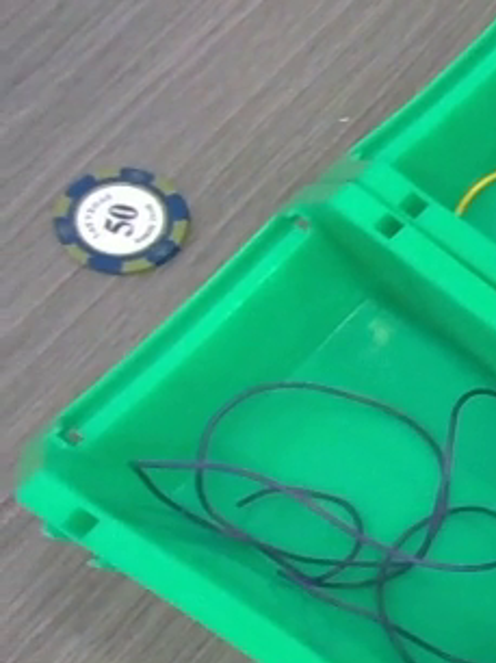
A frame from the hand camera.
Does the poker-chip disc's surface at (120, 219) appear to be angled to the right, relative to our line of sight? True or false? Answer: false
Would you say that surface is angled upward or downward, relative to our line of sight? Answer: upward
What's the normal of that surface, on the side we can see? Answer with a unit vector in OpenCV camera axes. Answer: (-0.36, -0.36, -0.86)
